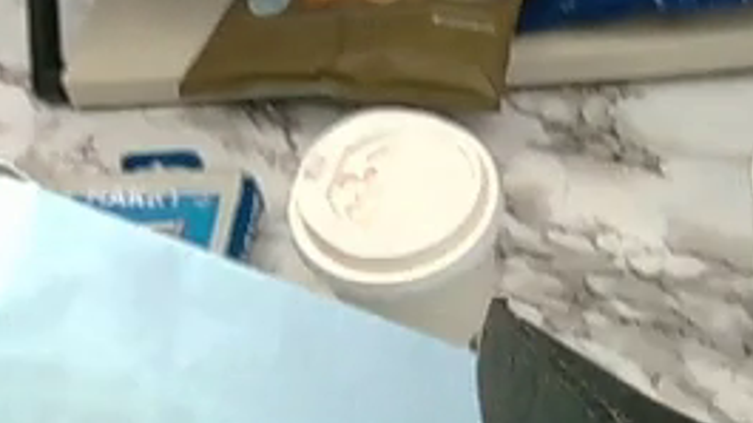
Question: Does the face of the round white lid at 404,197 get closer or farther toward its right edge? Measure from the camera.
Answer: closer

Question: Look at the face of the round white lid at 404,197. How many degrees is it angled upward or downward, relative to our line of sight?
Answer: 38 degrees upward

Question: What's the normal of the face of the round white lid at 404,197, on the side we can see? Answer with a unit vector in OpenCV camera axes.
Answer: x=-0.18, y=-0.60, z=-0.78

